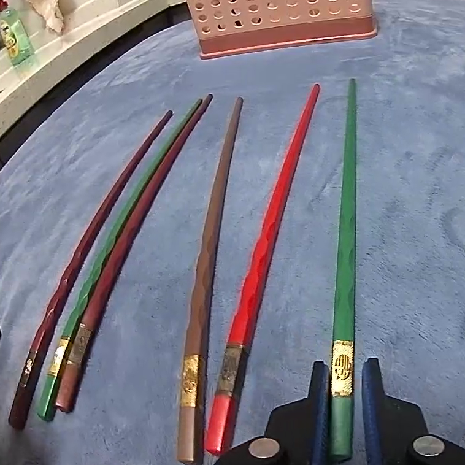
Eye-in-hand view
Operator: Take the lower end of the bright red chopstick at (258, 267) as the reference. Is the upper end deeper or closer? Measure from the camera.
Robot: deeper
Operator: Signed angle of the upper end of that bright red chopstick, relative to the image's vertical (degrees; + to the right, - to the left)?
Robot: 15
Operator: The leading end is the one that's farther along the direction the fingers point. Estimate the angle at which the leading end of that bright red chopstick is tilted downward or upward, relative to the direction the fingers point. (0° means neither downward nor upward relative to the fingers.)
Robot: upward by 40°
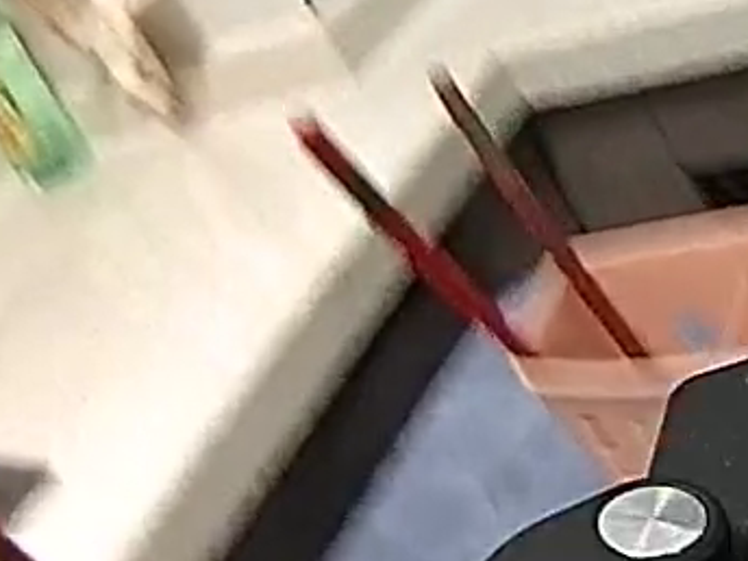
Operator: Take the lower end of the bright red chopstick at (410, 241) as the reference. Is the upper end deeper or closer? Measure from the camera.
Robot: closer
